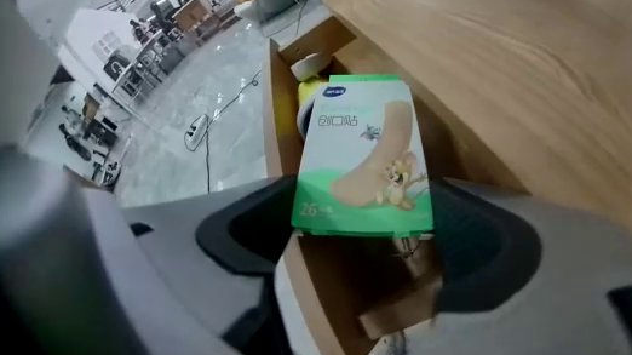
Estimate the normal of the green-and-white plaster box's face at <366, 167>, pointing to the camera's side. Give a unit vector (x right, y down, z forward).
(-0.29, -0.30, -0.91)
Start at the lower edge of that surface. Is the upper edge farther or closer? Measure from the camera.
farther
